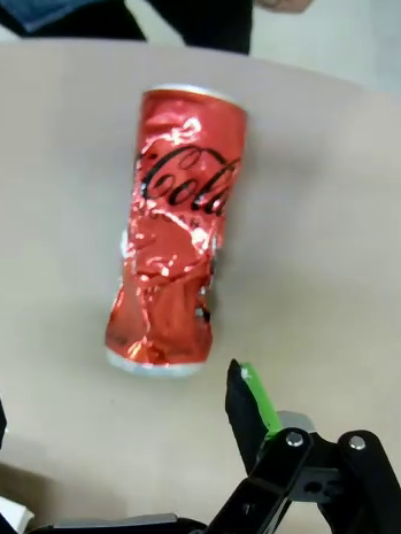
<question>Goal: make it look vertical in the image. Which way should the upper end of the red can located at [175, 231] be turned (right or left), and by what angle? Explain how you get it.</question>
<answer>Ends: upper [198, 87]; lower [147, 374]
Result: turn it 10° left</answer>
